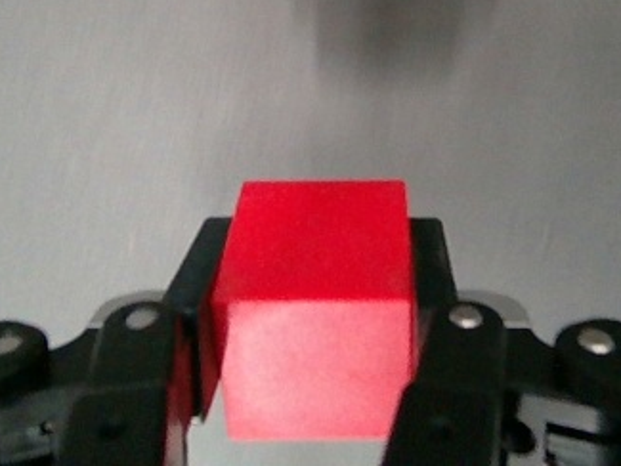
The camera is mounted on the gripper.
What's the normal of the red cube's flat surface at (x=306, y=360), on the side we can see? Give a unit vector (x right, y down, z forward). (-0.03, 0.57, -0.82)
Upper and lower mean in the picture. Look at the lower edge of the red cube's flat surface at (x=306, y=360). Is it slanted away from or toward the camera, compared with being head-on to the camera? away from the camera
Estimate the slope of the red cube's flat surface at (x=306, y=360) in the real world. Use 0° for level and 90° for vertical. 7°
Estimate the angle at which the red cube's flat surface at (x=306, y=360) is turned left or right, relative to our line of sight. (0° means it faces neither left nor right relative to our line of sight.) 2° left
